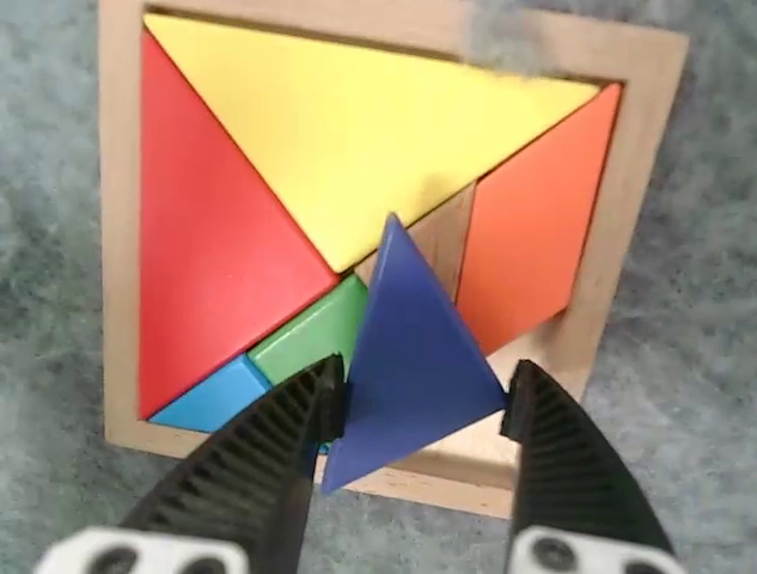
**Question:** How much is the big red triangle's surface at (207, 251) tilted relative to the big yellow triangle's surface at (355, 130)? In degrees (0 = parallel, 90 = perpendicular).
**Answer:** 2°

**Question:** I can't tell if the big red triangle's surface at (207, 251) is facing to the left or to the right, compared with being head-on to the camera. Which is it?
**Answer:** left

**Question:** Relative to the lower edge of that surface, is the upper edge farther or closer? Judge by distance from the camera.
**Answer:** closer

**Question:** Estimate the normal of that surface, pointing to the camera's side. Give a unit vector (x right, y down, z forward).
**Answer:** x=-0.14, y=0.29, z=-0.95

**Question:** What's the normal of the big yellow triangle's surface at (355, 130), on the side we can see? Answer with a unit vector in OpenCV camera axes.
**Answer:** x=-0.13, y=0.27, z=-0.95

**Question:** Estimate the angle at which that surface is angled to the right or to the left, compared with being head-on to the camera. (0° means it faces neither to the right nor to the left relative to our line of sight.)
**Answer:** left by 10°

